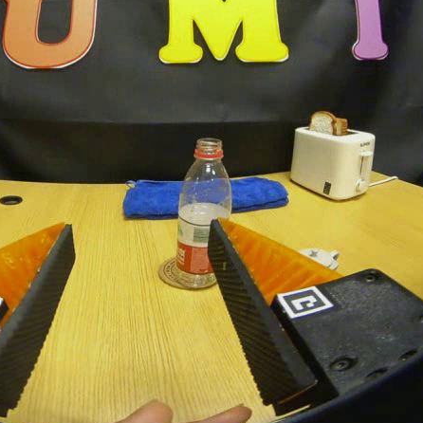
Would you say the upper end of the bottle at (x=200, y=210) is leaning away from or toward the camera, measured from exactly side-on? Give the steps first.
Ends: upper (x=212, y=138); lower (x=184, y=280)
Axis, lower to upper (right, down, forward): [0.15, -0.92, -0.37]
Result: Toward
